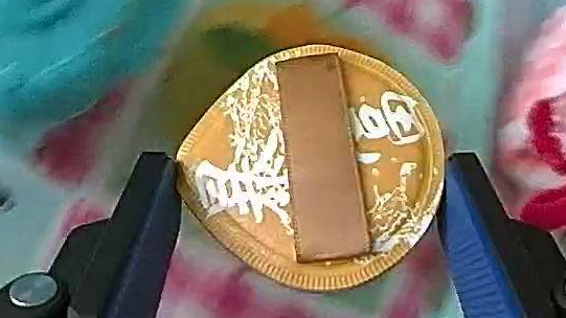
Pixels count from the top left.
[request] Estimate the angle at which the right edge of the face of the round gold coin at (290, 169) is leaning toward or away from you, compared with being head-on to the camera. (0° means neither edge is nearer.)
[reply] 7 degrees toward
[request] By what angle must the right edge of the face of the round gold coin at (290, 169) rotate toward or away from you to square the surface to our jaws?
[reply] Turn it 7 degrees away from me
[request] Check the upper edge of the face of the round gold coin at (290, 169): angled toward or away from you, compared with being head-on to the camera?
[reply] Away
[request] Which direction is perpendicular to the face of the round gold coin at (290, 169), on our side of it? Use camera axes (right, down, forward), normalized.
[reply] x=-0.14, y=-0.25, z=-0.96
